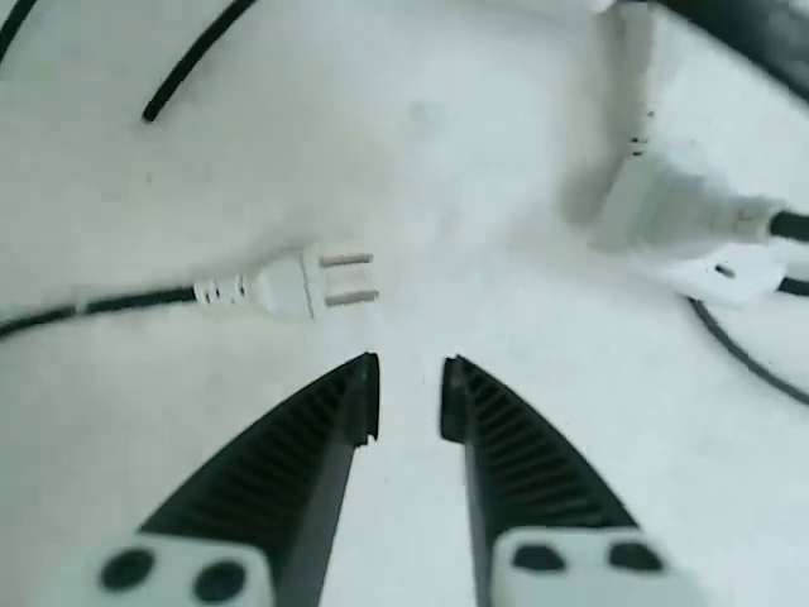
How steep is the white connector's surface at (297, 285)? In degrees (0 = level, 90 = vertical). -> 0°
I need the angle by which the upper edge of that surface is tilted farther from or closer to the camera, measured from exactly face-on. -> closer by 13°
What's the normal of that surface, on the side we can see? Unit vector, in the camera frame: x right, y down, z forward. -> (0.04, 0.25, -0.97)
